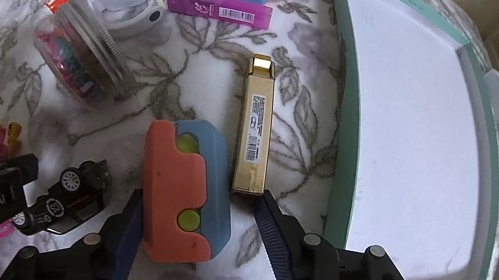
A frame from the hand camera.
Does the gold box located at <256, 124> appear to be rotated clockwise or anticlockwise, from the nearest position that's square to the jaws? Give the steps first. Ends: upper <263, 54>; lower <247, 194>
Axis, lower to upper (right, down, forward): (0.12, -0.94, 0.33)
Fingers: (-0.21, -0.29, 0.94)
Result: clockwise
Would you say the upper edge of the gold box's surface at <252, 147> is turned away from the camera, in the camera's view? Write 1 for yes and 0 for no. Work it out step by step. Normal (right, down, forward): (0.17, -0.28, -0.95)
Result: 1
